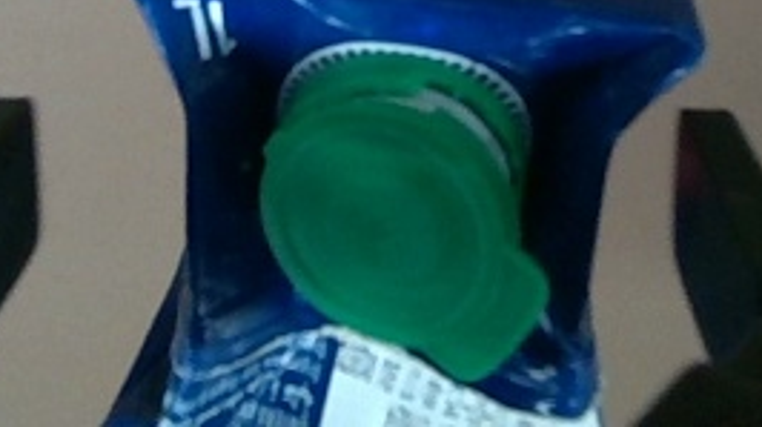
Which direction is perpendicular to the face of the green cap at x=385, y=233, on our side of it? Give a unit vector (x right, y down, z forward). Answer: x=-0.20, y=0.57, z=-0.80
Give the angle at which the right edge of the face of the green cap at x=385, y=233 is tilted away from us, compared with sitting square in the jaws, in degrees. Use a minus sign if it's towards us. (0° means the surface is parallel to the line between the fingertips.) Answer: -9
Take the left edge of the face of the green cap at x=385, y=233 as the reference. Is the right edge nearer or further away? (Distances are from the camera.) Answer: nearer
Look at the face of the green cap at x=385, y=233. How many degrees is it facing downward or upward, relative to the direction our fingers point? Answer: down by 8°
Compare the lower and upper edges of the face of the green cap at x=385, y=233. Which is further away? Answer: lower
